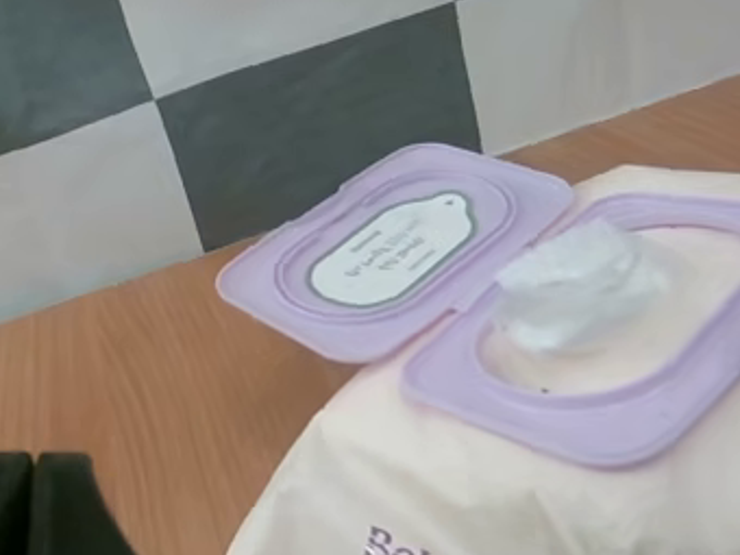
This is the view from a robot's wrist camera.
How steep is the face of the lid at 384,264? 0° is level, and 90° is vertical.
5 deg.
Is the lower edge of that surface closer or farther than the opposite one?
Closer.
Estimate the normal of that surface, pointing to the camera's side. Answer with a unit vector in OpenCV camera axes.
[-0.08, -0.80, -0.59]
